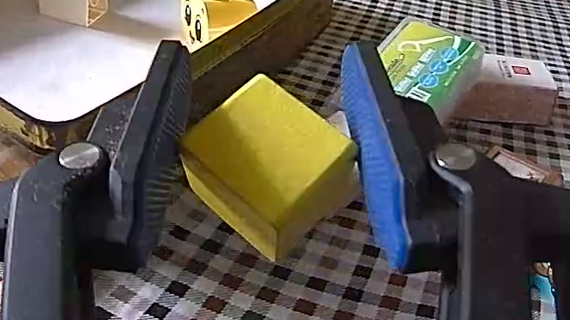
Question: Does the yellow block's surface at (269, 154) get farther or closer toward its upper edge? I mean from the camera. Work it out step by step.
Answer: Normal (right, down, forward): [0.02, -0.35, -0.94]
Result: farther

